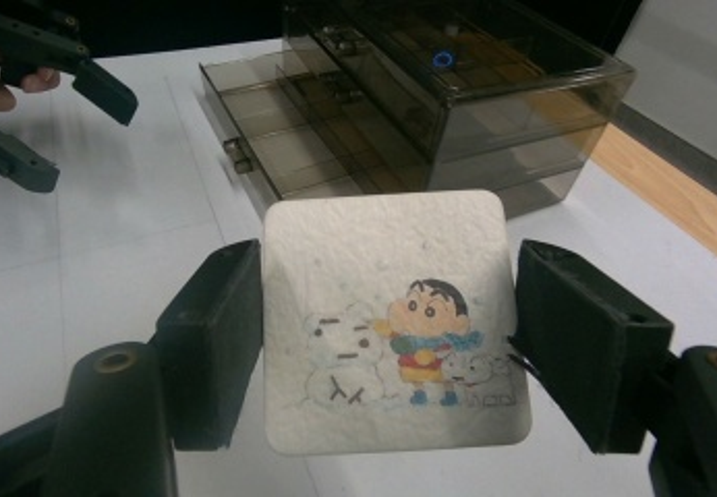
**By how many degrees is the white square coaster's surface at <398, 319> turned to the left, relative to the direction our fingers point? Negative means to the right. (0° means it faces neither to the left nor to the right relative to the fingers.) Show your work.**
Normal (right, down, forward): x=0.02, y=-0.22, z=-0.98
Fingers: x=-0.02, y=-0.31, z=0.95
Result: 1

